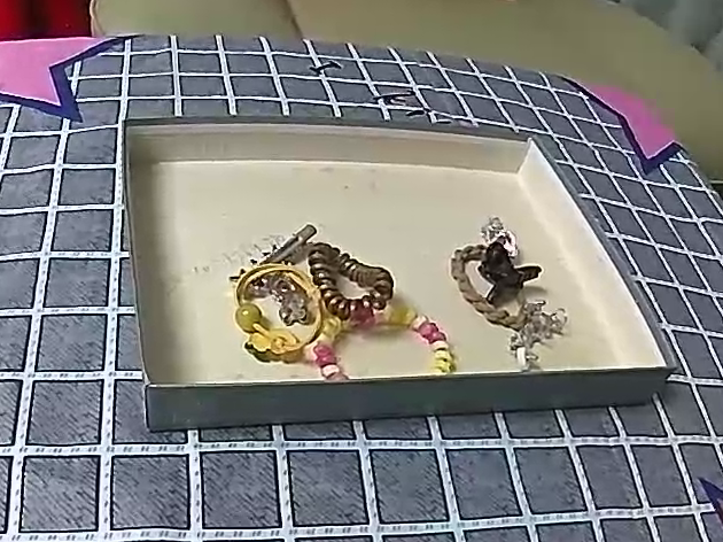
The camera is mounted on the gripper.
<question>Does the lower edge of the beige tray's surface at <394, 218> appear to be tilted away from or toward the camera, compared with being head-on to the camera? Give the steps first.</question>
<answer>Normal (right, down, forward): (0.23, -0.72, -0.66)
Result: Toward.</answer>
